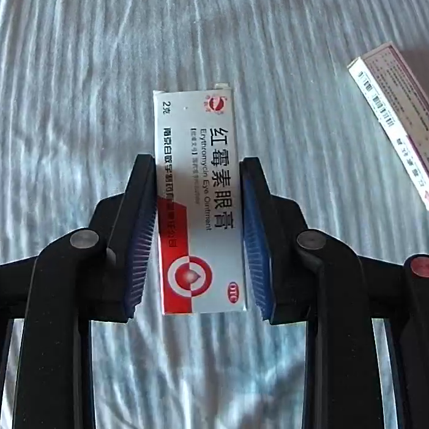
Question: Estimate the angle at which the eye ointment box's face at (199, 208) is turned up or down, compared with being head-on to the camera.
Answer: Down by 1 degree

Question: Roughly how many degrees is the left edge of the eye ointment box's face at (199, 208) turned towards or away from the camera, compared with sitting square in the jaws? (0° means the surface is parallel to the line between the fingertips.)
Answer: Away by 3 degrees

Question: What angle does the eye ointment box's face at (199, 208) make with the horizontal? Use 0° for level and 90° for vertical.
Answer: 6 degrees

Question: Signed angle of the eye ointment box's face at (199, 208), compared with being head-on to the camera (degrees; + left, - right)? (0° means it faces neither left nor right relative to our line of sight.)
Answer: 3

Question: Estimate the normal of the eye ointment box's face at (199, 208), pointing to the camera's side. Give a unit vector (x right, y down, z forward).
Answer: (0.00, 0.04, -1.00)

